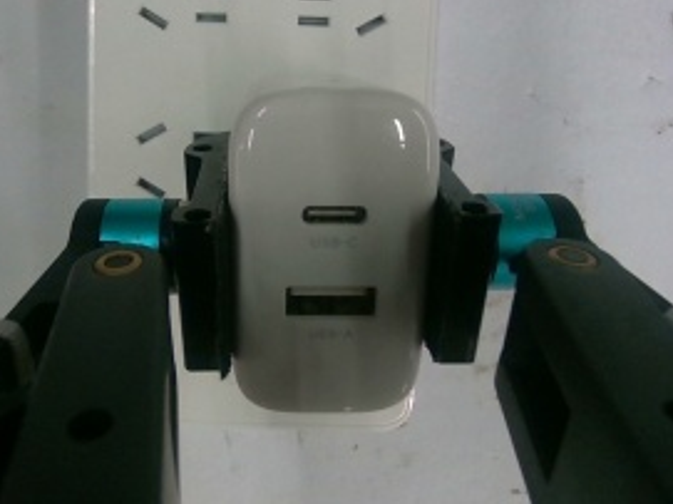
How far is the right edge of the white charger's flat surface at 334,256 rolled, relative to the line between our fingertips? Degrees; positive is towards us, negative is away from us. 2
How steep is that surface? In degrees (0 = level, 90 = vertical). 6°
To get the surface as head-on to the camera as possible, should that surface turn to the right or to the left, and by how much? turn it 5° to the left
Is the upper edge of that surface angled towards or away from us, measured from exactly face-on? towards us
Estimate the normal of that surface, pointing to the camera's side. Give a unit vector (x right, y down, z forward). (0.09, 0.28, -0.96)
